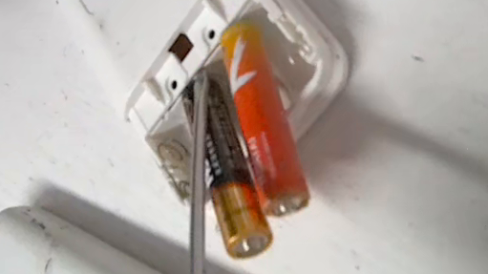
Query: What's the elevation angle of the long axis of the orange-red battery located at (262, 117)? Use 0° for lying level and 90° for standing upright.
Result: 5 degrees
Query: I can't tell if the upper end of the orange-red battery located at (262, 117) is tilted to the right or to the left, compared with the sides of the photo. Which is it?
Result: left
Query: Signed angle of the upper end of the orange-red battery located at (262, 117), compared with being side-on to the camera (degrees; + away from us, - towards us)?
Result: 23
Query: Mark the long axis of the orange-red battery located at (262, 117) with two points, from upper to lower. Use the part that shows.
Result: (234, 23) and (289, 213)
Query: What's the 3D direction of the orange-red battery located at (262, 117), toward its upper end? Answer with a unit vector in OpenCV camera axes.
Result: [-0.26, -0.89, 0.37]
